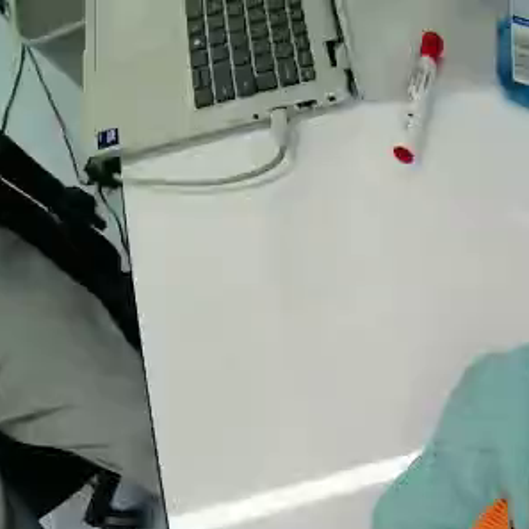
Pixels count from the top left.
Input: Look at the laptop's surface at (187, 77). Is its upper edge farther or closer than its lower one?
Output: farther
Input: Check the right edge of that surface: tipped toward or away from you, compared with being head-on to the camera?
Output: toward
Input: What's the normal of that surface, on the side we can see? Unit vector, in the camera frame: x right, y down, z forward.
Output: x=-0.39, y=-0.47, z=-0.79
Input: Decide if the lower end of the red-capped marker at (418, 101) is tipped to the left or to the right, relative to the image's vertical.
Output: left
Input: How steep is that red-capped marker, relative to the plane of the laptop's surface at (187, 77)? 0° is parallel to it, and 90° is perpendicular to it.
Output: 1 deg
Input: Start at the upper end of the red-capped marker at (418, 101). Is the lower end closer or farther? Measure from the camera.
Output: closer
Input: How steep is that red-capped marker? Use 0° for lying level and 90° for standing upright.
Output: 1 deg
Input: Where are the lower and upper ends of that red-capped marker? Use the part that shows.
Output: (404, 163) and (434, 32)
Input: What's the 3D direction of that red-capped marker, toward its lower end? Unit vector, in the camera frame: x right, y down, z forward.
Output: x=-0.29, y=0.87, z=-0.40
